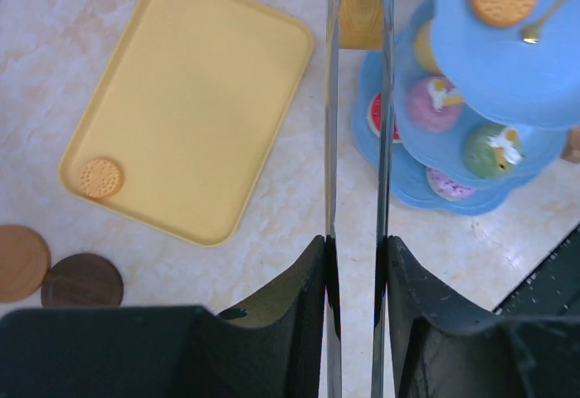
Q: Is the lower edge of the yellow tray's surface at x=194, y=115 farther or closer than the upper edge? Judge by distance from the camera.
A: closer
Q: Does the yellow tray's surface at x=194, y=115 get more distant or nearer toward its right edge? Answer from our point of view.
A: nearer
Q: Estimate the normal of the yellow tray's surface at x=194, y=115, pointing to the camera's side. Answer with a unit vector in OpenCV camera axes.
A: (-0.10, -0.07, -0.99)
